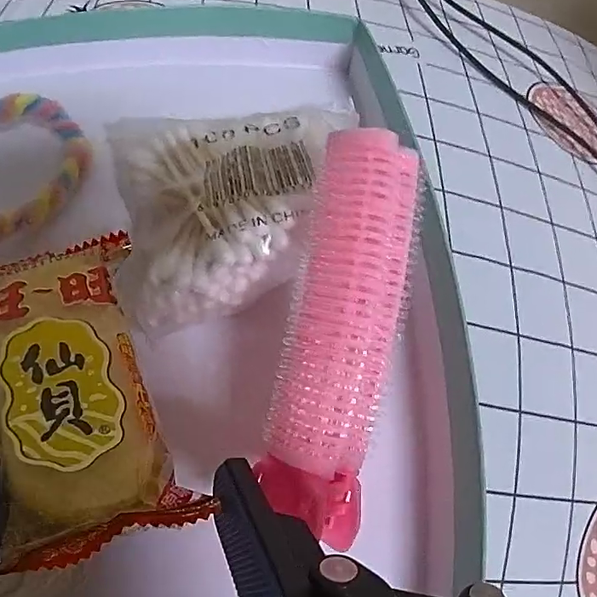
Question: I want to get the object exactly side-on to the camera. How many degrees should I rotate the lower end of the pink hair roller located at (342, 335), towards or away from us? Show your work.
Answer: Ends: lower (288, 539); upper (371, 126)
Axis, upper to lower (right, down, forward): x=-0.20, y=0.97, z=-0.13
Result: Turn it 5 degrees away from us

